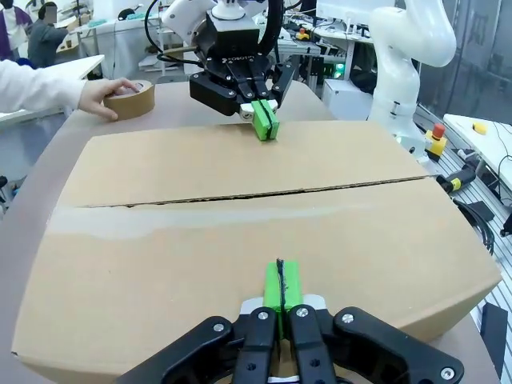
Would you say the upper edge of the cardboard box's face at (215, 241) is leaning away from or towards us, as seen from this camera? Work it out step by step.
Normal (right, down, forward): [0.04, -0.77, -0.64]
Result: Away from us
